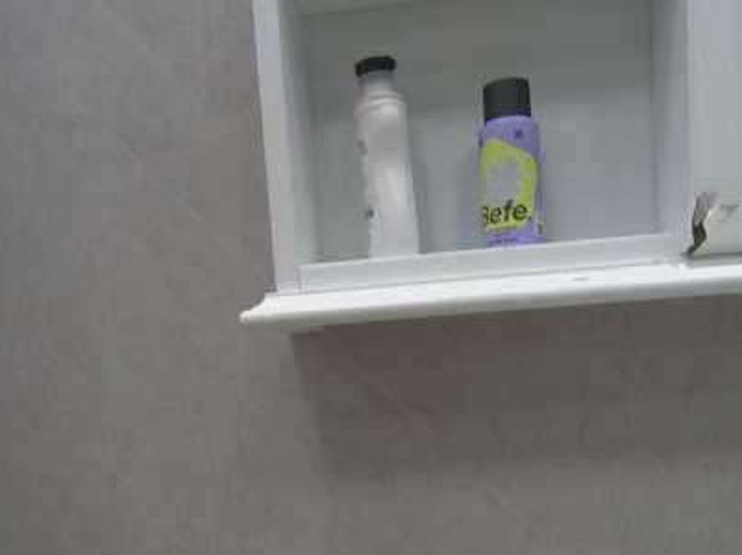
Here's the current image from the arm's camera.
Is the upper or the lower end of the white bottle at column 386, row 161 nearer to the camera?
lower

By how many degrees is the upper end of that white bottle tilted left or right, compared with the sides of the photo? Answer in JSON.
{"direction": "left", "degrees": 6}

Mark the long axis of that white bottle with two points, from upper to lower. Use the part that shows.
column 374, row 57 and column 396, row 256

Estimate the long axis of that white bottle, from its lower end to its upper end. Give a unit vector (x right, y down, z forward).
[-0.11, -0.99, 0.12]

